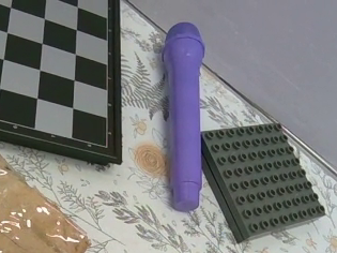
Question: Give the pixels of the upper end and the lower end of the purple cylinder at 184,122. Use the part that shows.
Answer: 181,22 and 186,210

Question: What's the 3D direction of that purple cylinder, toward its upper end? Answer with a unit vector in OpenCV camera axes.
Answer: (-0.03, -0.80, 0.59)

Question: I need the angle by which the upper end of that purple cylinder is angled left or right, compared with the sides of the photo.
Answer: left by 1 degree

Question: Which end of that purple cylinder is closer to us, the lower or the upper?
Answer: lower

